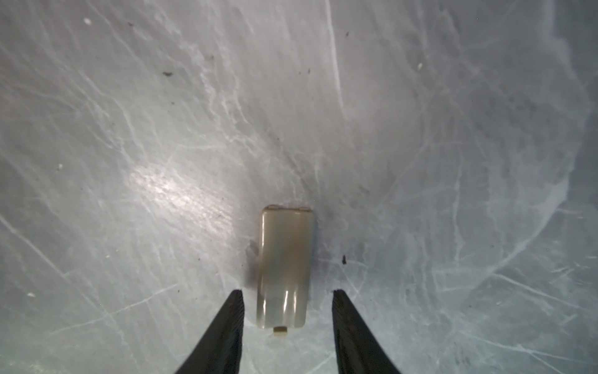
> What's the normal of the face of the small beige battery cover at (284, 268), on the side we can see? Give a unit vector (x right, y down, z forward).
(0.08, 0.23, -0.97)
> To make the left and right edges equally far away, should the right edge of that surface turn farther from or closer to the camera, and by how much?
Turn it 1° closer to the camera.
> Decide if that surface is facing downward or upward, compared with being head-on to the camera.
Downward.
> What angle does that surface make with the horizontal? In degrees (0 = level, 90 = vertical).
8°.
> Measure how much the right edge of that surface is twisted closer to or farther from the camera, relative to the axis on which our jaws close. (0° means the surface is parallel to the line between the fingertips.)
2° farther from the camera.
